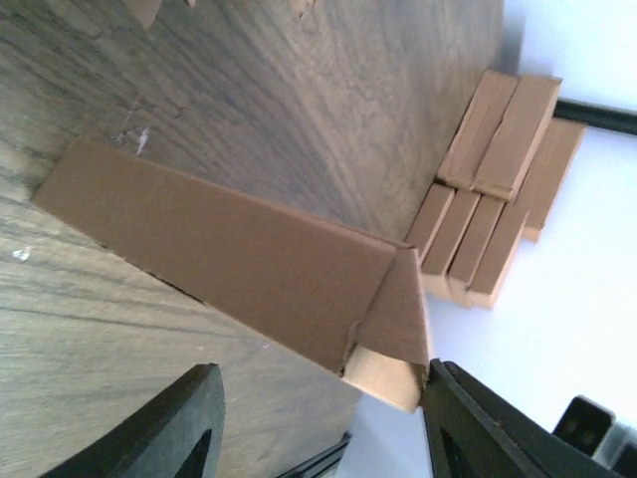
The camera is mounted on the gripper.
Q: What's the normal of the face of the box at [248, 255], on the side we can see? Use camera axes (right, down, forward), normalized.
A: [-0.29, -0.39, -0.87]
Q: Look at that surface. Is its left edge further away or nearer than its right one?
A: Further away.
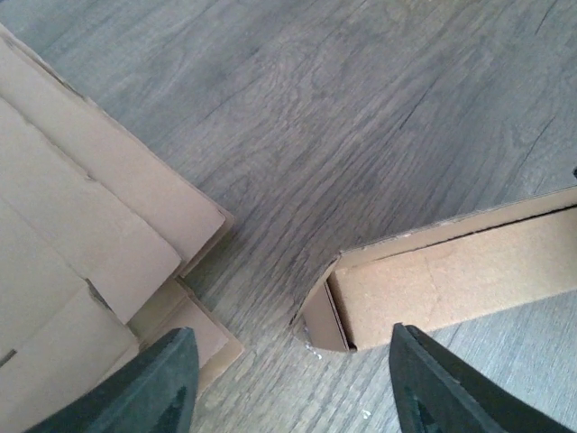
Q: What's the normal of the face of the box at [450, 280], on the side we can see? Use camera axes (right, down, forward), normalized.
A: [0.02, -0.31, -0.95]
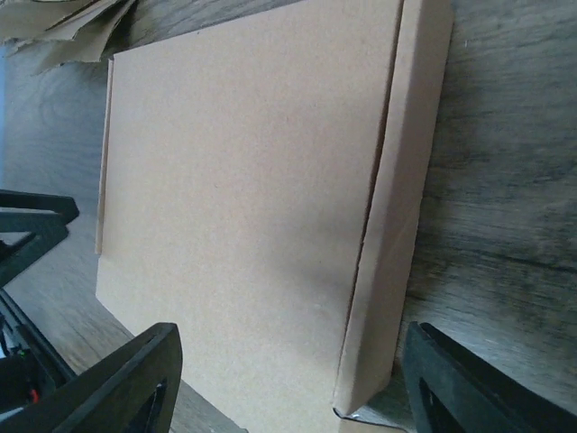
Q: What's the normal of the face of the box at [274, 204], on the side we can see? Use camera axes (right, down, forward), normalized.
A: [-0.66, 0.00, -0.75]
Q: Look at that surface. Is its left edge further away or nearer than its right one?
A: Further away.
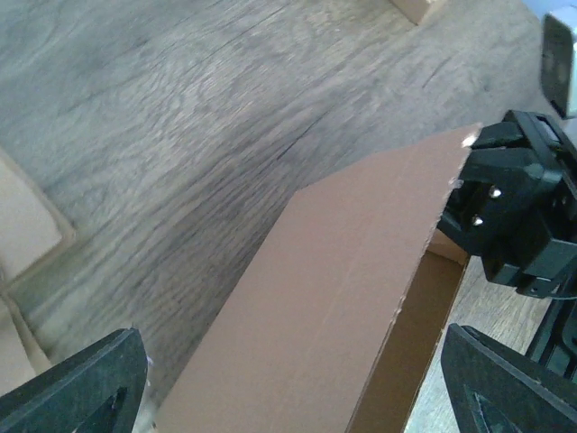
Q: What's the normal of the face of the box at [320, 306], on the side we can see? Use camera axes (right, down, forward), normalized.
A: [-0.73, -0.61, -0.30]
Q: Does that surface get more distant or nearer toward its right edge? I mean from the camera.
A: Nearer.
